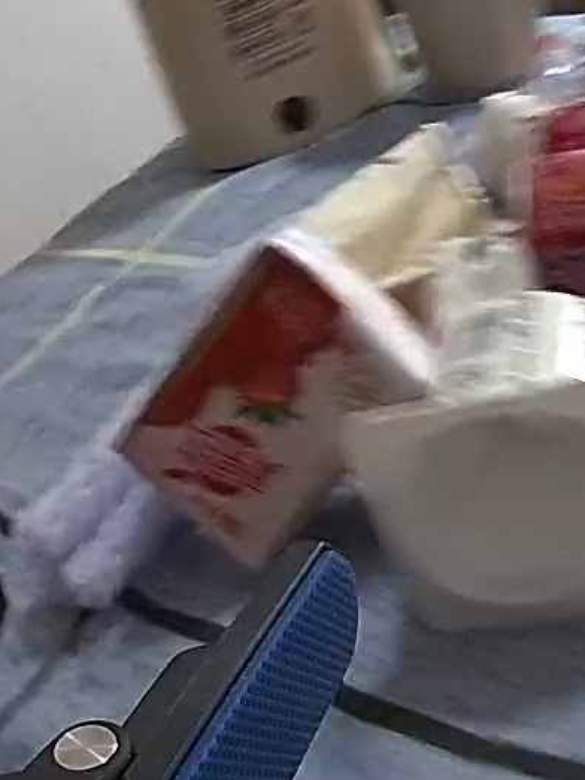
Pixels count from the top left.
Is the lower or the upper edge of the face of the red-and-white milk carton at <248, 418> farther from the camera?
The lower edge
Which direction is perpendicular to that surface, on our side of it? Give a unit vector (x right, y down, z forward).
x=-0.17, y=0.24, z=-0.96
